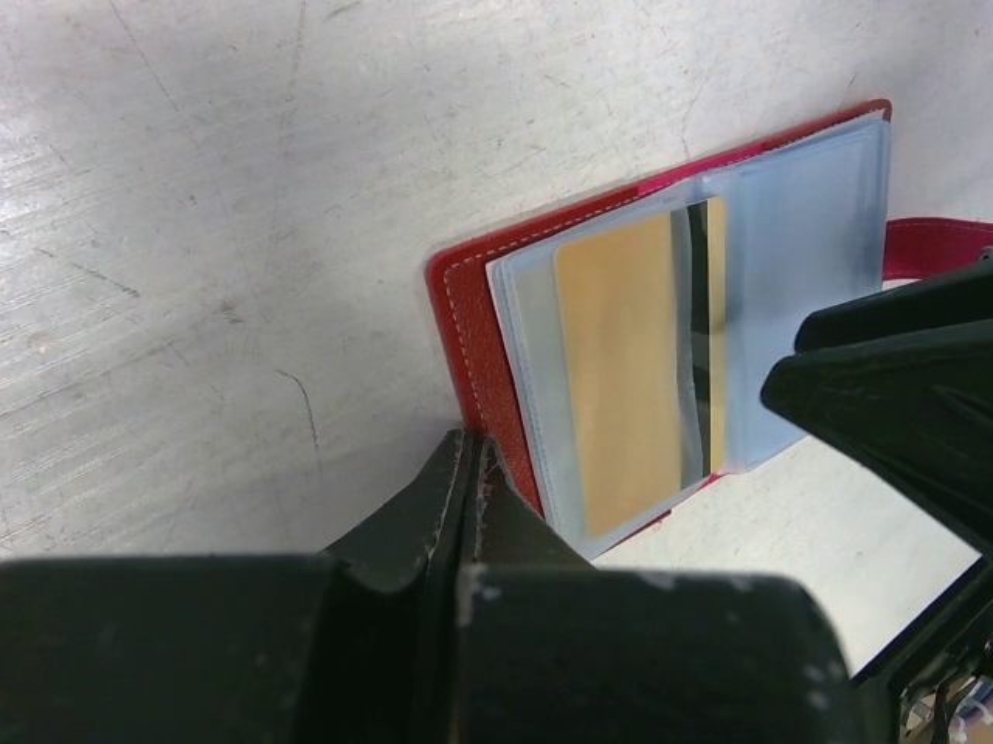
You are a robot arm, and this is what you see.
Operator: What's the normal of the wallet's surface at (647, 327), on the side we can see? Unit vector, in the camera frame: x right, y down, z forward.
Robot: [0.45, 0.27, -0.85]
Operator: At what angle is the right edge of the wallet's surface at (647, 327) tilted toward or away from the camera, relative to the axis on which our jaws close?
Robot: 27 degrees away
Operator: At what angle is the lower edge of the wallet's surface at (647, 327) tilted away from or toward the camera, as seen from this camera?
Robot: 16 degrees away
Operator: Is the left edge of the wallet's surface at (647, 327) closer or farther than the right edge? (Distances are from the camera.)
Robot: closer
